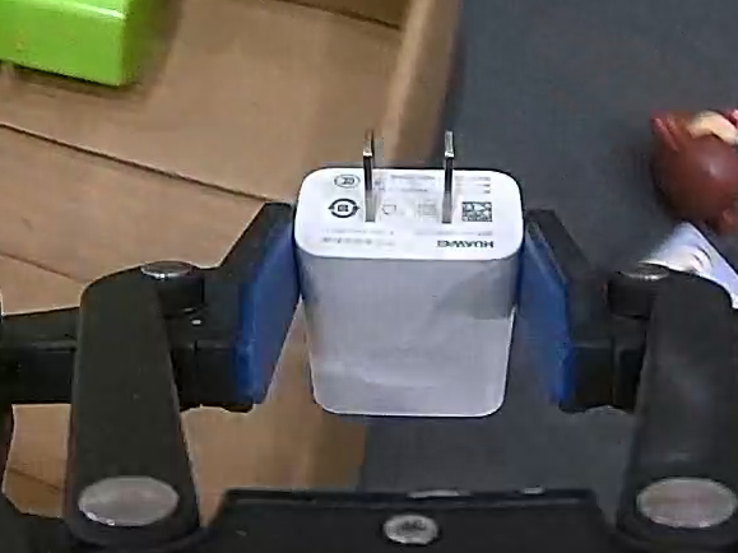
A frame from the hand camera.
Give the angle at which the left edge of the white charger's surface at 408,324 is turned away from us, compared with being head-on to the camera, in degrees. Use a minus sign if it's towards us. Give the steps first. Normal (right, down, forward): x=-0.06, y=0.73, z=-0.68
Result: 3
